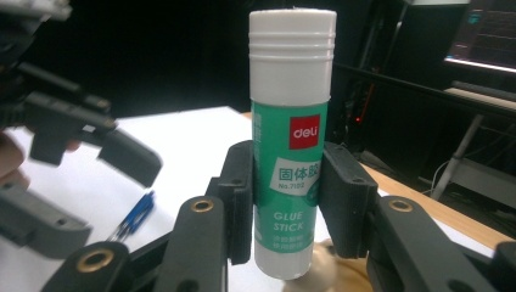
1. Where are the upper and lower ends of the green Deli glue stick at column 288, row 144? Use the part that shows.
column 290, row 9 and column 285, row 279
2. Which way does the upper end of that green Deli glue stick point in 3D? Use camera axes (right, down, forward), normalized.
(-0.02, -0.96, -0.29)
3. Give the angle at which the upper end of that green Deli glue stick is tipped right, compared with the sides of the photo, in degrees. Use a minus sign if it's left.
1
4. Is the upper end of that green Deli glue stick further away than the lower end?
no
